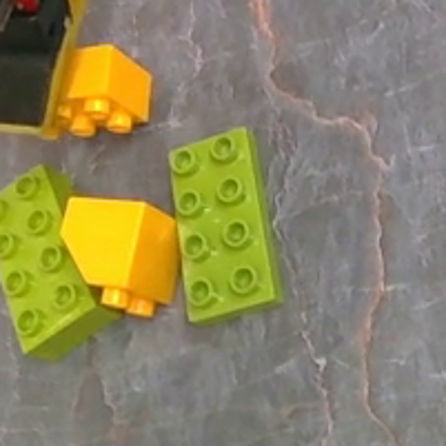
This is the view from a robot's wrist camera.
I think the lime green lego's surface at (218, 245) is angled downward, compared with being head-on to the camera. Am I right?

no

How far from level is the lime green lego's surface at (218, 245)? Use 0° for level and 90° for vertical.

0°

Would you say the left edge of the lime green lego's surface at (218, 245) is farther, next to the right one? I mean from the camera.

yes

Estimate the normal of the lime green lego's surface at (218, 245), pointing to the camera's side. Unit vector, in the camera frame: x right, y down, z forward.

x=-0.42, y=-0.27, z=-0.87

